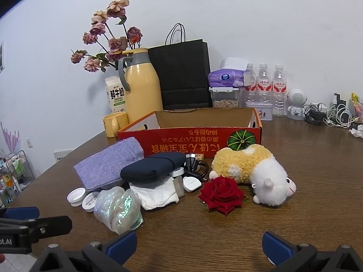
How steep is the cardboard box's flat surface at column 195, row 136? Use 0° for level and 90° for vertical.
88 degrees.
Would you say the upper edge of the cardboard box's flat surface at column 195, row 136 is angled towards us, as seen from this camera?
Yes.
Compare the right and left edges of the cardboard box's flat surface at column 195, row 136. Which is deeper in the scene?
The left edge.
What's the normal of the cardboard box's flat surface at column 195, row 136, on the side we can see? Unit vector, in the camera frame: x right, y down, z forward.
x=-0.27, y=0.36, z=-0.89
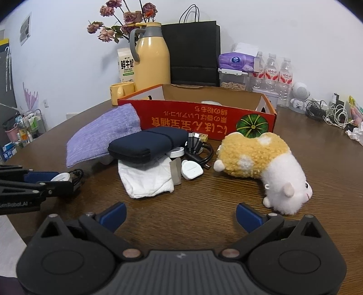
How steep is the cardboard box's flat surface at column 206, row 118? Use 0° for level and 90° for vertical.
88 degrees.
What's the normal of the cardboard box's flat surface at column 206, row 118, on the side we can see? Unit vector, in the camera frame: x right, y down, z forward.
x=-0.34, y=0.50, z=-0.80
